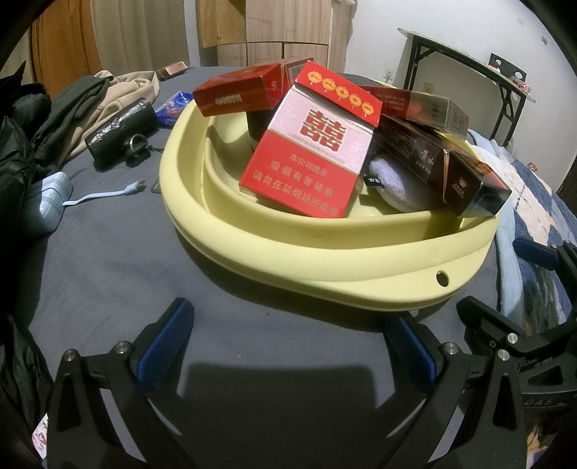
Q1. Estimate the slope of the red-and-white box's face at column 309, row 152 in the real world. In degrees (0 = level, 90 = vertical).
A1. 40°

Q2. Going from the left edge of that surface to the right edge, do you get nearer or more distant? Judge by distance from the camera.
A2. more distant

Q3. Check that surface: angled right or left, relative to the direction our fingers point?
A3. right

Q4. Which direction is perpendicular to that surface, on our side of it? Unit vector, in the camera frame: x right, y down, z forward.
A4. [0.23, 0.07, -0.97]

